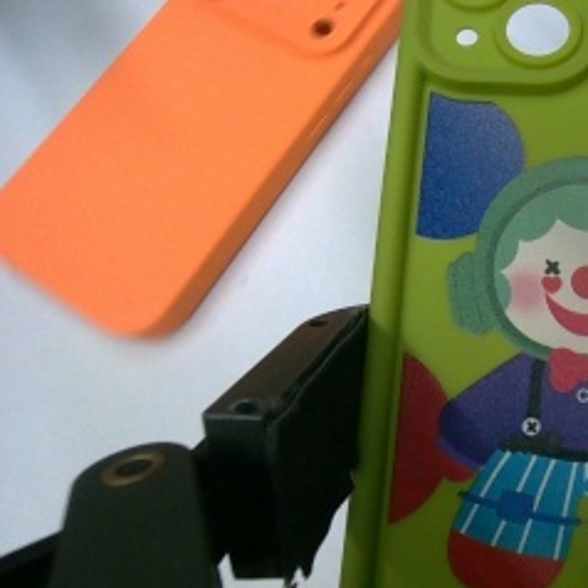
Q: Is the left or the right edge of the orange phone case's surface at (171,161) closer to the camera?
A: the right edge
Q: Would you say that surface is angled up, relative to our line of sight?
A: yes
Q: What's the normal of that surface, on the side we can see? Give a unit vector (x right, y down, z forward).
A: x=-0.45, y=-0.25, z=-0.86
